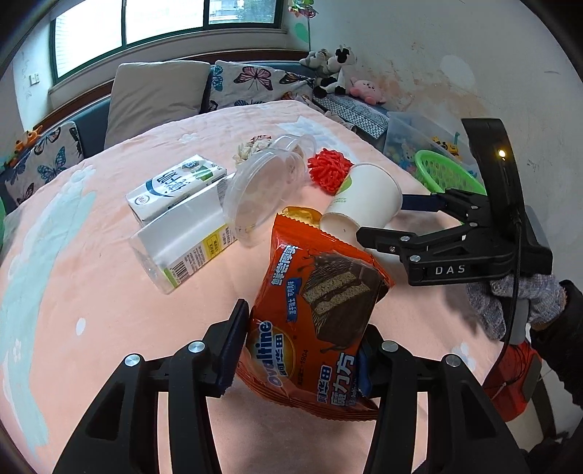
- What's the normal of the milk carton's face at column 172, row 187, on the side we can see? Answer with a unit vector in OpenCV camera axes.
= [0.07, -0.66, -0.75]
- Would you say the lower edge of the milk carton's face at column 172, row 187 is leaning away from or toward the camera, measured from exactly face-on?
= Toward.
